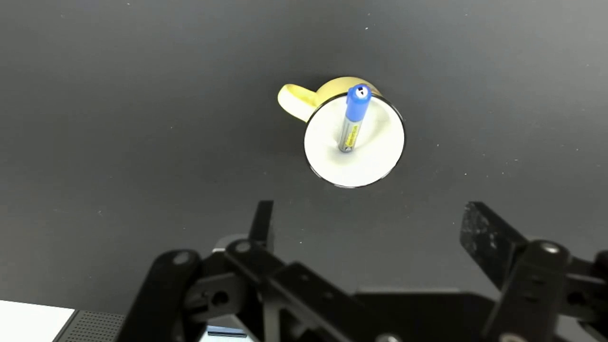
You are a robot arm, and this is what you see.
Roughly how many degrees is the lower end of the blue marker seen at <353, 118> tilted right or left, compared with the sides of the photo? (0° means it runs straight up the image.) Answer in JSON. {"direction": "left", "degrees": 14}
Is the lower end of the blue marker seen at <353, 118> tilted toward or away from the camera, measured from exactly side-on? away
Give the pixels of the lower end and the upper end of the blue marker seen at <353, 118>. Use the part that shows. <344, 152> and <361, 83>
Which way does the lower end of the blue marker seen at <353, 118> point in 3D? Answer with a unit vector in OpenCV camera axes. [-0.02, 0.45, 0.89]
